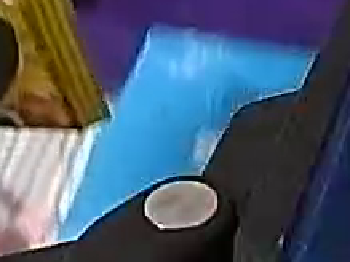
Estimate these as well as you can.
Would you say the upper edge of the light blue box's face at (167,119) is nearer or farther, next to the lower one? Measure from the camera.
Farther
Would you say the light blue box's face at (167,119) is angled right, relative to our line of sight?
No
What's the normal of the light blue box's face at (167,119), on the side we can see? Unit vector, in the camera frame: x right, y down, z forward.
x=-0.42, y=-0.52, z=-0.74
